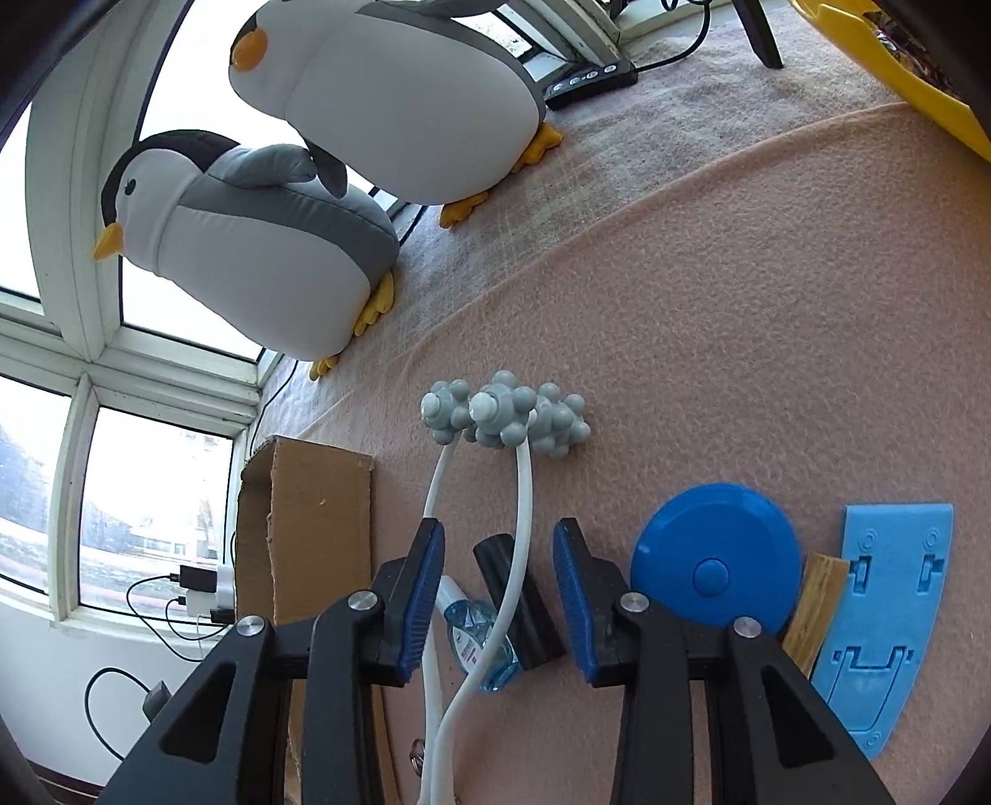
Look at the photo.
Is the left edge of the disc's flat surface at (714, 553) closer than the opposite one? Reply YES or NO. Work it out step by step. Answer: Normal (right, down, forward): x=-0.72, y=-0.28, z=-0.64
Result: NO
